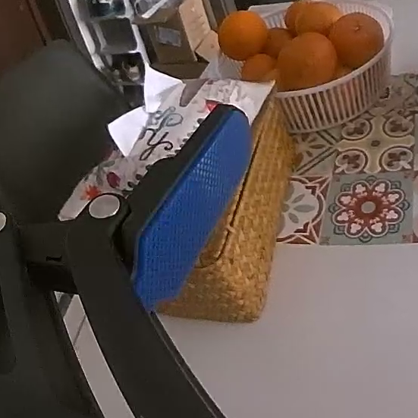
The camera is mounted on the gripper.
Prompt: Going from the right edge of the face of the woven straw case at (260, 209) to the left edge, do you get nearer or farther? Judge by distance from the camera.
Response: nearer

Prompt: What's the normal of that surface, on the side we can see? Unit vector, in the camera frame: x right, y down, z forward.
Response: x=0.87, y=-0.02, z=-0.50

